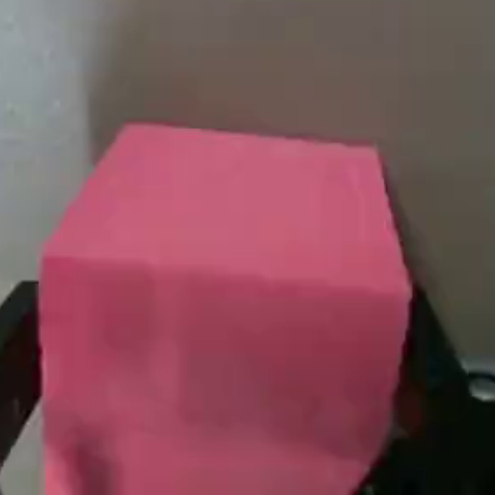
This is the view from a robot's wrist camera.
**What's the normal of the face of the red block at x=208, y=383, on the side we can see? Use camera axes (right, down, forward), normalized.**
x=-0.07, y=0.46, z=-0.88

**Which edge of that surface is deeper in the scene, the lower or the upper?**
Lower.

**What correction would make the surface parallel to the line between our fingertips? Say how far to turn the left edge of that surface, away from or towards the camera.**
Turn it towards the camera by 2 deg.

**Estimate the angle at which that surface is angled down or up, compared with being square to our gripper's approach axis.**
Down by 7 deg.

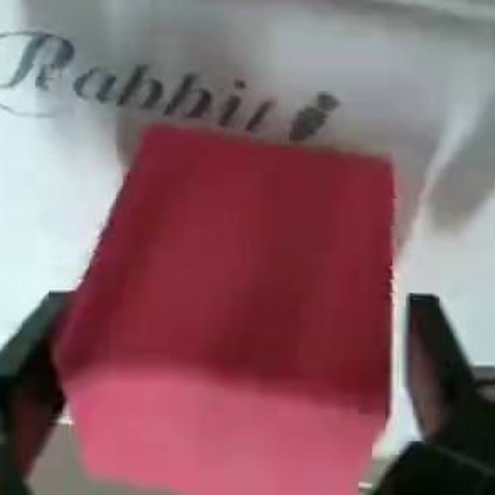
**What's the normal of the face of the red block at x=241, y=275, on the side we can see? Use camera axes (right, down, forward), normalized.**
x=0.04, y=-0.58, z=-0.81

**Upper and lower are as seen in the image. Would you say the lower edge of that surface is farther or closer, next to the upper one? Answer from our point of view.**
Closer.

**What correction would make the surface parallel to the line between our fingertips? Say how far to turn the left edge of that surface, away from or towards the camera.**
Turn it away from the camera by 5 deg.

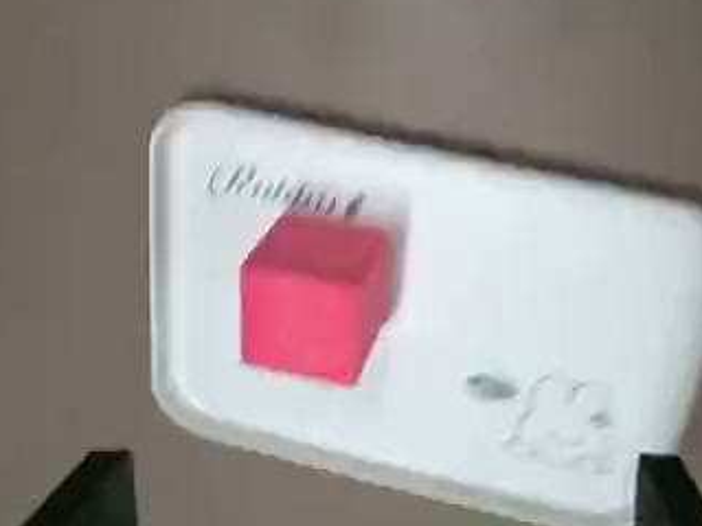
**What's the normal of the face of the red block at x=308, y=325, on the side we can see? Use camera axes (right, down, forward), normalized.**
x=-0.25, y=0.38, z=-0.89

